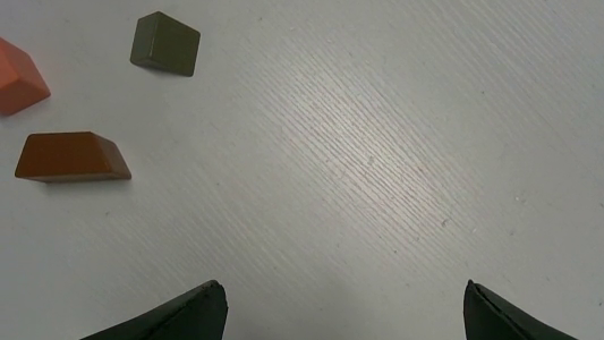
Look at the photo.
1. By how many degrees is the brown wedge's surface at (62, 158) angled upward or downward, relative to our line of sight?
9° upward
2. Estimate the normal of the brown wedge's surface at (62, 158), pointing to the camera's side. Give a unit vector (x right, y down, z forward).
x=-0.03, y=-0.13, z=-0.99
